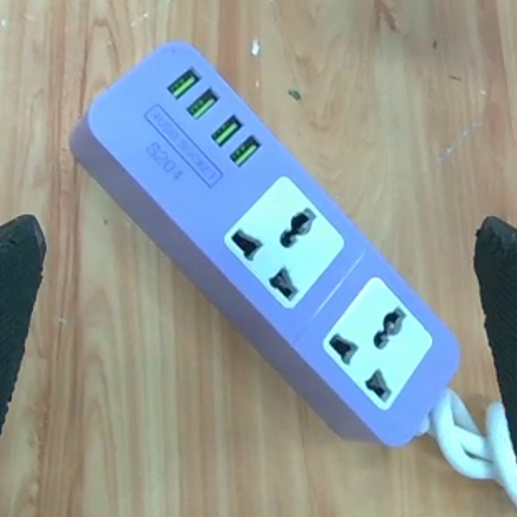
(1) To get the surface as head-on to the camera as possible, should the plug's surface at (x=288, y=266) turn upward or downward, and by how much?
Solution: turn it 7 degrees down
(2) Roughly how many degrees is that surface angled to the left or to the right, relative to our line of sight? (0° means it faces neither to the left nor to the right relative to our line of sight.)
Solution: 26 degrees right
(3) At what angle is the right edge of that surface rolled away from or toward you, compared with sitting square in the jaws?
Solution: 26 degrees away
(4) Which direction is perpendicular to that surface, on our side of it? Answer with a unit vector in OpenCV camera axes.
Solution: (0.40, -0.11, -0.91)
